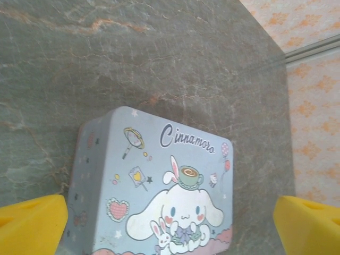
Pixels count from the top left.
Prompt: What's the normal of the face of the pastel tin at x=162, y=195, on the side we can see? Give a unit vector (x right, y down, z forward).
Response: (0.68, -0.12, -0.72)

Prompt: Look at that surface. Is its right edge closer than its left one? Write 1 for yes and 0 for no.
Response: 0

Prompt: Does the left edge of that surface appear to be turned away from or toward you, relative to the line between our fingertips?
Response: toward

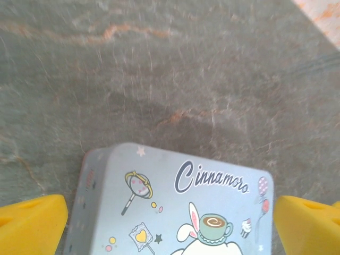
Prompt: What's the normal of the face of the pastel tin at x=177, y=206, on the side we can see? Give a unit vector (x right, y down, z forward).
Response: (0.57, -0.09, -0.82)

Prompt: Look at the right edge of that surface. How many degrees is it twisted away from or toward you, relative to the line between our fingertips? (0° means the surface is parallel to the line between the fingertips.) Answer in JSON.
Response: {"direction": "away", "degrees": 35}

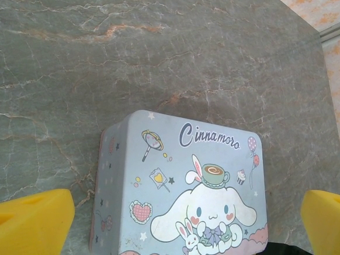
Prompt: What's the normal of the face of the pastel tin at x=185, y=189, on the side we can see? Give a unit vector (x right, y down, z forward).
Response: (0.56, -0.16, -0.81)

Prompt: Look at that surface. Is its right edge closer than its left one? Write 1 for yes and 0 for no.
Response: 0

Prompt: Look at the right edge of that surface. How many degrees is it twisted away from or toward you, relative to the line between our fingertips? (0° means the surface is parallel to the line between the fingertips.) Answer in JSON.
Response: {"direction": "away", "degrees": 39}

